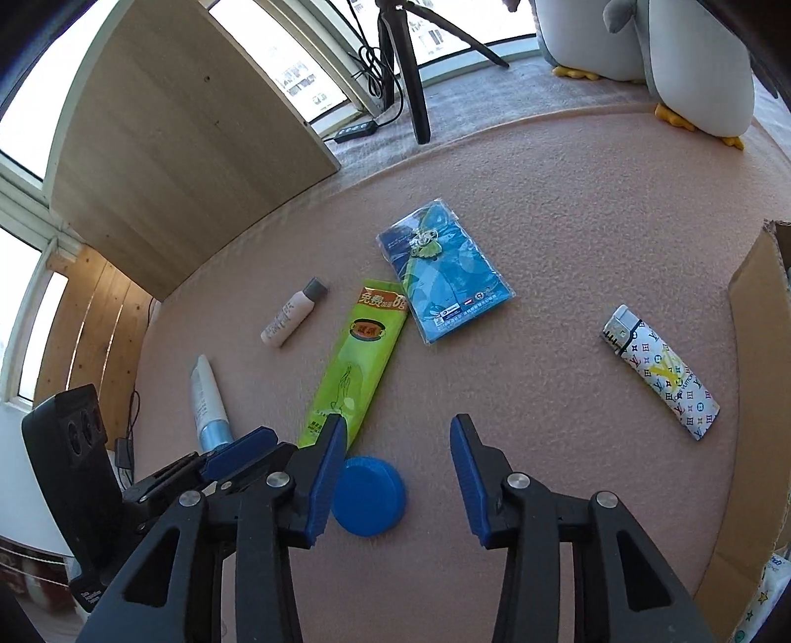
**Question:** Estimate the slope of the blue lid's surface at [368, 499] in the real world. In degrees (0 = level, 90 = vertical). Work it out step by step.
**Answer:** Normal (right, down, forward): [-0.45, -0.37, -0.81]
Up: [-0.48, -0.37, -0.79]
Result: 3 degrees.

